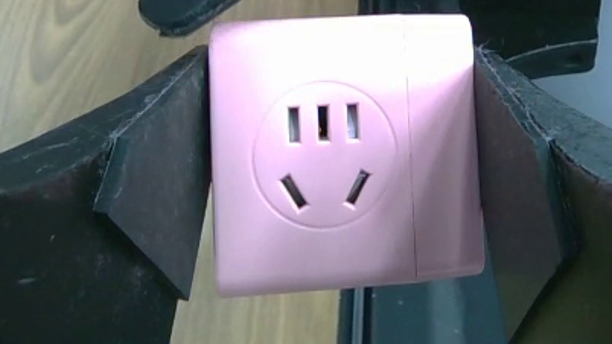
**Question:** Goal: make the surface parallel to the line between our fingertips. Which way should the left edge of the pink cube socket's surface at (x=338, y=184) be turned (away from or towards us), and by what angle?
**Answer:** Turn it 5 degrees away from us.

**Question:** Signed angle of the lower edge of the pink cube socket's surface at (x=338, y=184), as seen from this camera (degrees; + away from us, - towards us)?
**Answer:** 8

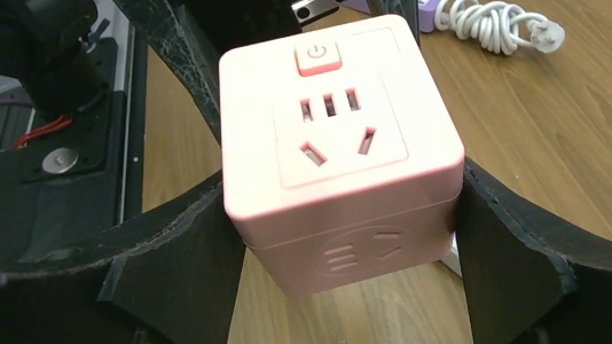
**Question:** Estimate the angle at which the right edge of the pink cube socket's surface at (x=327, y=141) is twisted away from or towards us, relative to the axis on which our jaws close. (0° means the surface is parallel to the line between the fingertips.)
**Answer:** 1 degree towards.

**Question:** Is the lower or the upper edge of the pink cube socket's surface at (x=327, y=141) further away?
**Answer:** Upper.

